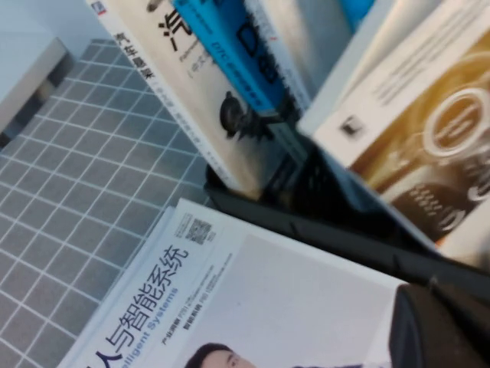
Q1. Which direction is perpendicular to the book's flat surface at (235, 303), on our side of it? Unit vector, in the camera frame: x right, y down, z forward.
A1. (-0.32, -0.56, -0.77)

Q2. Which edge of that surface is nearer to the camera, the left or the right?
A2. Right

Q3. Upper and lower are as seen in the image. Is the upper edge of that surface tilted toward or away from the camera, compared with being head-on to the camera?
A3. Away

